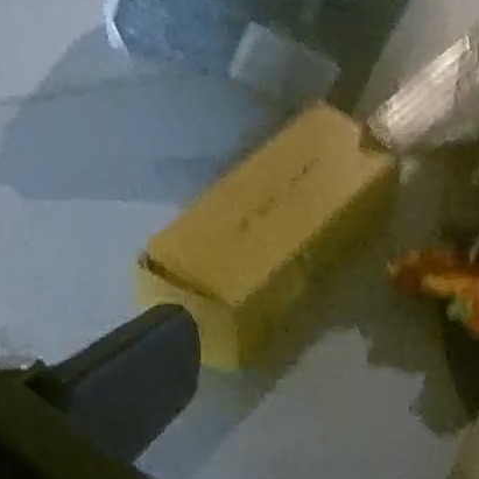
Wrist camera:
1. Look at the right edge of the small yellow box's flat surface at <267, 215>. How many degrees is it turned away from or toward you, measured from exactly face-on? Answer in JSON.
{"direction": "away", "degrees": 2}
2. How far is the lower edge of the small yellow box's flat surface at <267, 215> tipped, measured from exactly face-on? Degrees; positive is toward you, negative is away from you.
38
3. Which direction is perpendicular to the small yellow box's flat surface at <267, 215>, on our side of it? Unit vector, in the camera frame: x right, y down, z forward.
x=0.00, y=-0.60, z=-0.80
